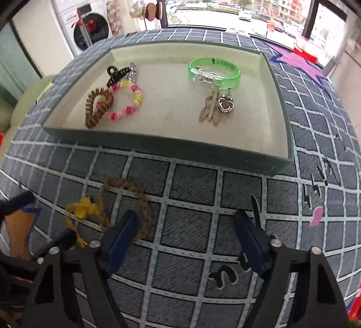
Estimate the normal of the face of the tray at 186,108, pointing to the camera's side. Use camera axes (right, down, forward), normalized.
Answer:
(-0.07, -0.41, -0.91)
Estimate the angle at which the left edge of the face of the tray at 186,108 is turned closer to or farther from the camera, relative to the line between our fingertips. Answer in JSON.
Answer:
{"direction": "farther", "degrees": 3}
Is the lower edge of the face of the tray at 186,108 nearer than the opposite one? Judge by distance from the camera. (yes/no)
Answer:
yes
